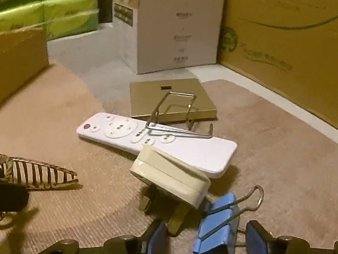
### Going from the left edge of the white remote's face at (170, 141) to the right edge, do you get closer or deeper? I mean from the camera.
closer

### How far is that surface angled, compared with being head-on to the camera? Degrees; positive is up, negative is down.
57

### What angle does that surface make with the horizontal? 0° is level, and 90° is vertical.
7 degrees

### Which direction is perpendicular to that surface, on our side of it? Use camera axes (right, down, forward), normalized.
(-0.09, -0.87, -0.49)

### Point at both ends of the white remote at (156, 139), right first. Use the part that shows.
(233, 160) and (79, 119)

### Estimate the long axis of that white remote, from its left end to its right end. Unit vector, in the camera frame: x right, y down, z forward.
(0.84, 0.19, -0.51)

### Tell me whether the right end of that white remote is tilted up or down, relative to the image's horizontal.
down

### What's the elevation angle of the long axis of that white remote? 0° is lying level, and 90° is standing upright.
8 degrees

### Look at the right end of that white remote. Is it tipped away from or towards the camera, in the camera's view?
towards

